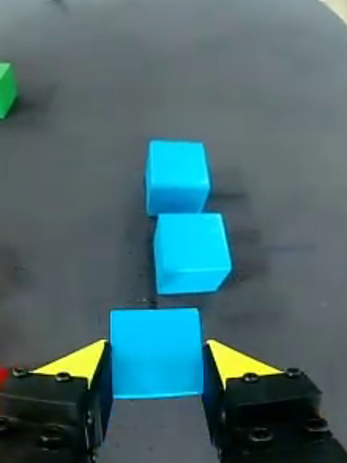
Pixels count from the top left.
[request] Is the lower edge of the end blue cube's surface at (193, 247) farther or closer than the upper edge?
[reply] Closer.
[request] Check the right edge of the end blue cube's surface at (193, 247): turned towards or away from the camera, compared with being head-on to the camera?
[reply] Away from the camera.
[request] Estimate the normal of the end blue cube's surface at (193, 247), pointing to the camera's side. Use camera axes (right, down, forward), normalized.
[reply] (0.10, -0.44, -0.89)
